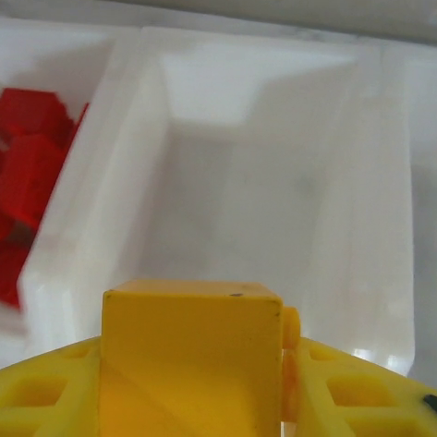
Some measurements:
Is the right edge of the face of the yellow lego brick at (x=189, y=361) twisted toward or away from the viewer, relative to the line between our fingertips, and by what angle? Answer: Toward by 3 degrees.
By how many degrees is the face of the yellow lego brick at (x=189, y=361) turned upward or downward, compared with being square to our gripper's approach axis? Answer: Up by 27 degrees.
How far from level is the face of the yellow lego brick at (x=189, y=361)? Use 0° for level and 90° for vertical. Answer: 23 degrees.
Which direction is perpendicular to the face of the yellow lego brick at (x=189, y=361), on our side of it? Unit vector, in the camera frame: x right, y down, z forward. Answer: [0.00, -0.03, -1.00]
